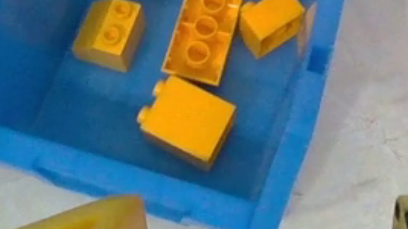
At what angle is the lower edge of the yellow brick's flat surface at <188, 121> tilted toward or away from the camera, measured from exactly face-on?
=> 14° toward the camera.
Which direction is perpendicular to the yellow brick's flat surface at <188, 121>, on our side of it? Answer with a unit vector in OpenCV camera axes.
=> (-0.01, -0.26, -0.97)
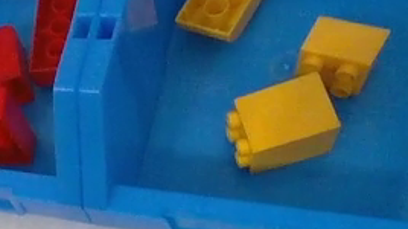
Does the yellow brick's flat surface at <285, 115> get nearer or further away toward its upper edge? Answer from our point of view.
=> Further away.
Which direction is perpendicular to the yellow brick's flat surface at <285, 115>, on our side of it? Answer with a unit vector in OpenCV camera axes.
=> (-0.04, -0.43, -0.90)
